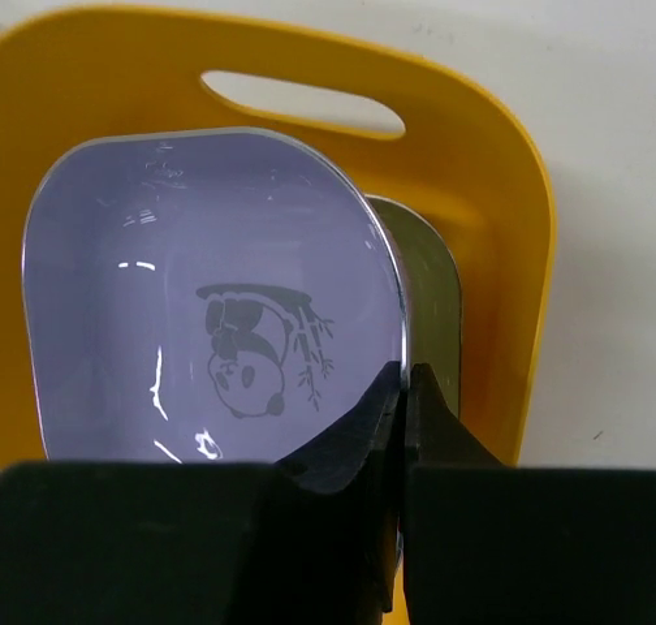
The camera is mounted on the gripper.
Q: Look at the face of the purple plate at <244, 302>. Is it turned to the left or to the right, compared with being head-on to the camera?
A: left
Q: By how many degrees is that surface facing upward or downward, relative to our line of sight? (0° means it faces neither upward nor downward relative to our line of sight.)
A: down by 11 degrees
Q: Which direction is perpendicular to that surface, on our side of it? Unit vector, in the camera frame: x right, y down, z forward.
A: x=-0.38, y=0.18, z=-0.91
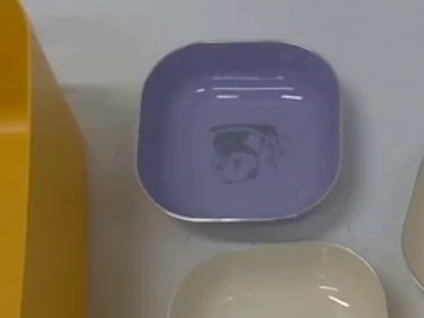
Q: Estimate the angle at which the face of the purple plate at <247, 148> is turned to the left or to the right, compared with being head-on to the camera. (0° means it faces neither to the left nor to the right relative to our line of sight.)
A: left by 8 degrees
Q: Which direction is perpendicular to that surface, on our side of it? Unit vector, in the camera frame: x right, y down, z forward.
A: x=-0.17, y=-0.52, z=-0.83
